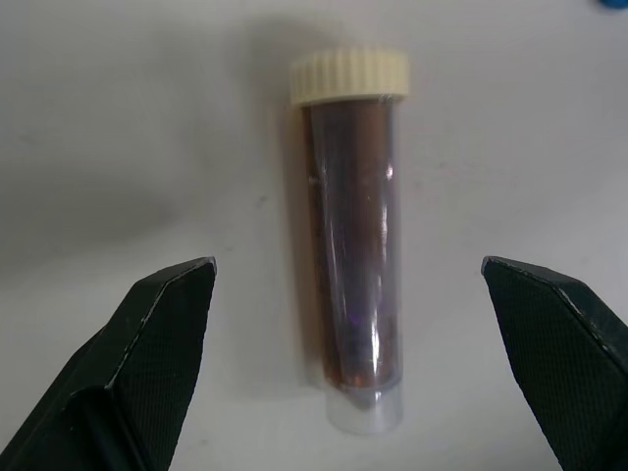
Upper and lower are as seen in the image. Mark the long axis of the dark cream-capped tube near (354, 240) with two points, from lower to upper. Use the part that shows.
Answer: (366, 433) and (343, 49)
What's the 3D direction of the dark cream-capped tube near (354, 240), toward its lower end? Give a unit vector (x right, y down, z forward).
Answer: [0.08, 0.97, 0.23]
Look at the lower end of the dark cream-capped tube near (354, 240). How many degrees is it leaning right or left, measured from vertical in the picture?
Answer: right by 3 deg
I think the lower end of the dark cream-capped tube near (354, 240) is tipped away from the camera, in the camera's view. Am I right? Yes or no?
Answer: yes
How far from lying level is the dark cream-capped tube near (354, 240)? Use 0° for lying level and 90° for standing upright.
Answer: 0 deg
